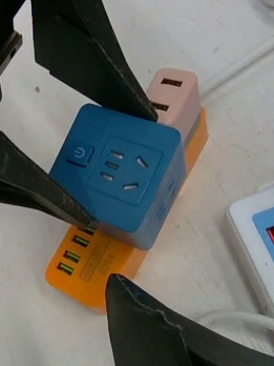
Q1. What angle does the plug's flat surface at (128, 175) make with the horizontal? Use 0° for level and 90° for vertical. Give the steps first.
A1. Normal (right, down, forward): [-0.13, -0.31, -0.94]
Up: [-0.18, -0.42, -0.89]
Result: 8°

